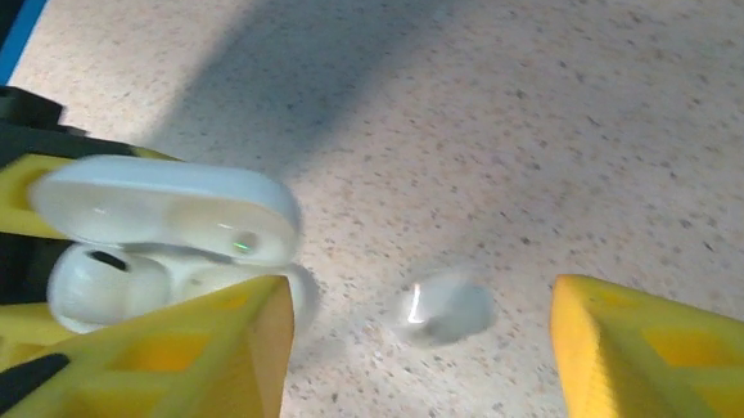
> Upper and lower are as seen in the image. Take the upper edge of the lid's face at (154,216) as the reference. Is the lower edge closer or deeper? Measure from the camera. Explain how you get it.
Normal (right, down, forward): [-0.20, 0.65, -0.74]
Result: Deeper.
